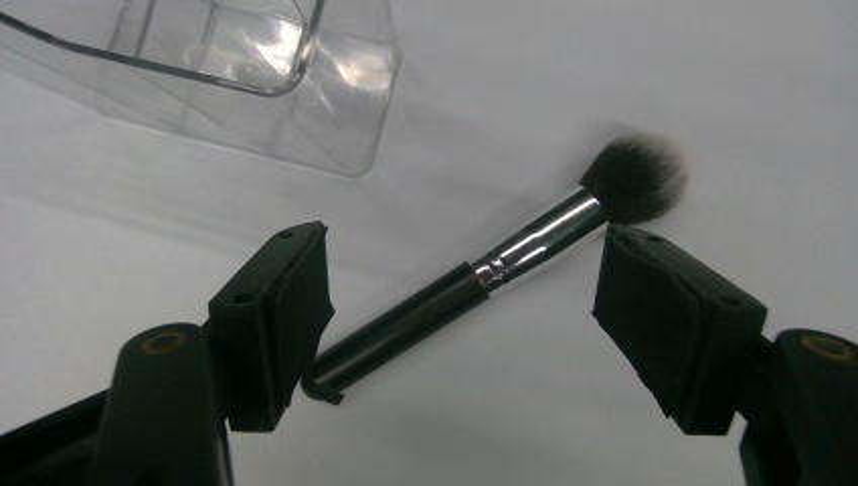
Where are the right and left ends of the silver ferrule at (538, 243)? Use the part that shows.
(599, 203) and (480, 281)

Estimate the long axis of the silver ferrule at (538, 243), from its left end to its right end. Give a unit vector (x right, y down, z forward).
[0.83, -0.55, -0.02]

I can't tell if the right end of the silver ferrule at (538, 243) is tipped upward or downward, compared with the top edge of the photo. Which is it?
Up

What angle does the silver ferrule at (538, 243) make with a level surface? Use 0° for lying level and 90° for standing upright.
1 deg

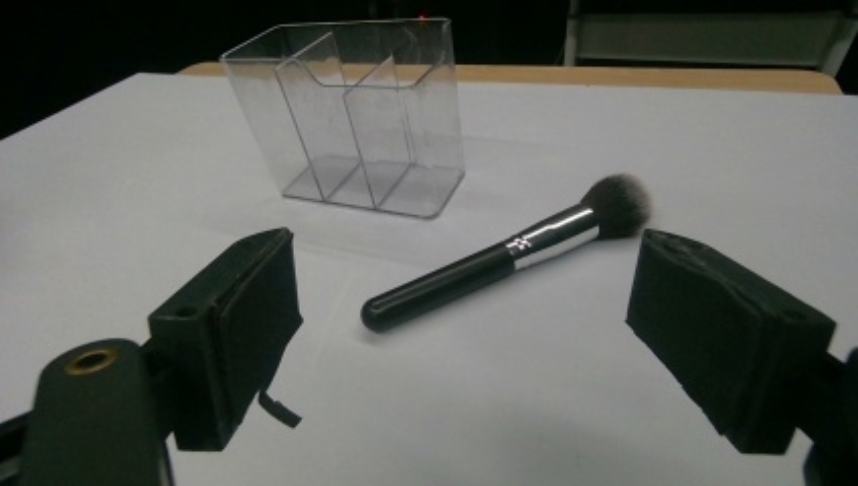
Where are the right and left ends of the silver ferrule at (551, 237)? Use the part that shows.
(595, 217) and (509, 256)

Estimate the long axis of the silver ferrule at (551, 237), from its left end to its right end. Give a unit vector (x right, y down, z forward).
[0.90, -0.39, 0.20]

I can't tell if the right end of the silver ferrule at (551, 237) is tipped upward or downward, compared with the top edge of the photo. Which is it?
Up

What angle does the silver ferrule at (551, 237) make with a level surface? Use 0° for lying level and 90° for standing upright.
2 deg

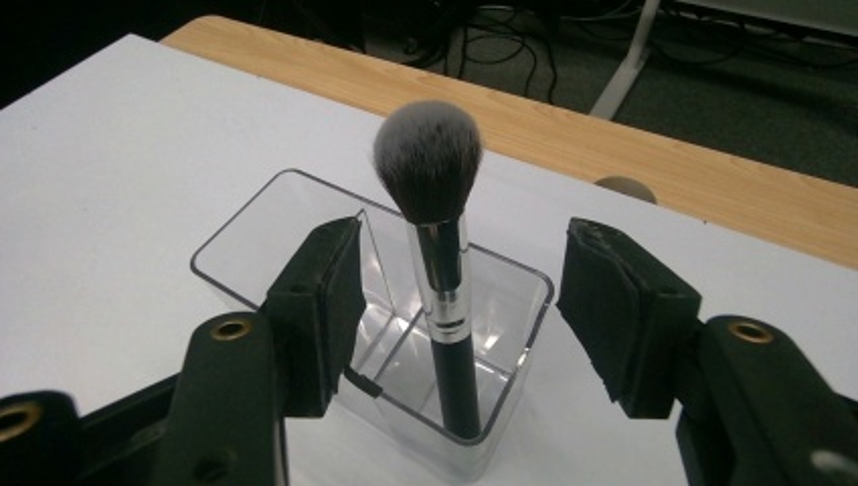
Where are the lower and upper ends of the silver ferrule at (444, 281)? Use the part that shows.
(452, 342) and (436, 221)

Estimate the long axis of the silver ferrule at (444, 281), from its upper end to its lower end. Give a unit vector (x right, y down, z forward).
[0.12, 0.88, 0.45]

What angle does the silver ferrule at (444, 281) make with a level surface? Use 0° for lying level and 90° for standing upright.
63 deg

